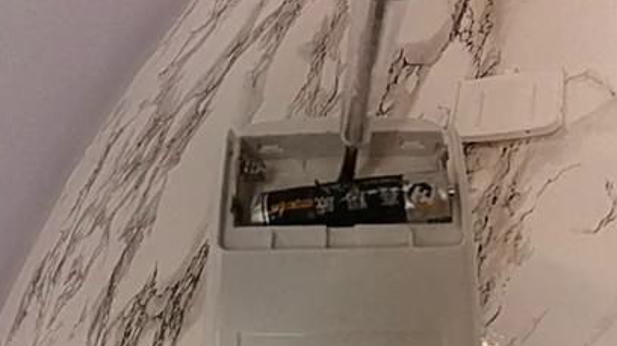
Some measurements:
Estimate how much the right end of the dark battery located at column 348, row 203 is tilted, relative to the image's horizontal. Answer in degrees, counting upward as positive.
5
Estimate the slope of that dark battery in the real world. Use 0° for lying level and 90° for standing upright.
33 deg
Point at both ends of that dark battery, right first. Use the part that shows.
column 451, row 196 and column 246, row 212
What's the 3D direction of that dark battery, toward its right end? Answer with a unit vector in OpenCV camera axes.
[0.99, -0.09, -0.05]
